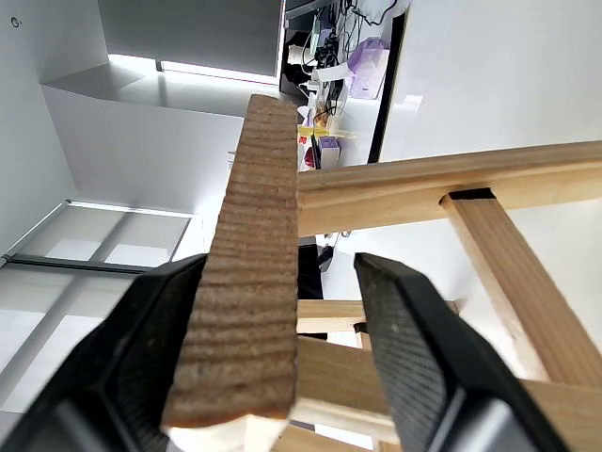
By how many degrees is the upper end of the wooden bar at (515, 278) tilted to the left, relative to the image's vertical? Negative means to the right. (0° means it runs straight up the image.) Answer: 31
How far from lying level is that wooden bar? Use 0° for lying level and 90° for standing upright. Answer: 3°
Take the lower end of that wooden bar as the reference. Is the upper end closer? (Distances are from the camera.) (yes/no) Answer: No
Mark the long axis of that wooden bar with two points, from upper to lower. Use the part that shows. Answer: (459, 189) and (582, 392)
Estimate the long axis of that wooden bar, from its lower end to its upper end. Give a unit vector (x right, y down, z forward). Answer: (-0.06, -0.74, 0.67)
